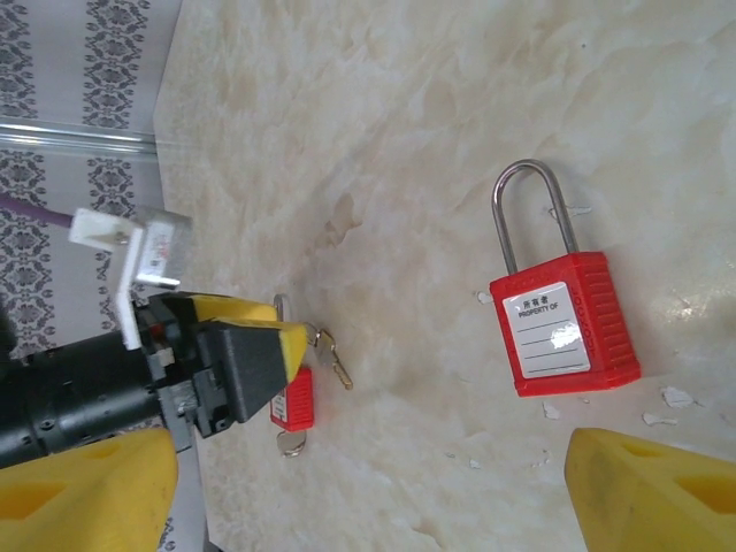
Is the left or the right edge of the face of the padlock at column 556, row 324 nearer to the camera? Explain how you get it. Normal (right, down, forward): x=-0.82, y=0.05, z=-0.58
Result: the right edge
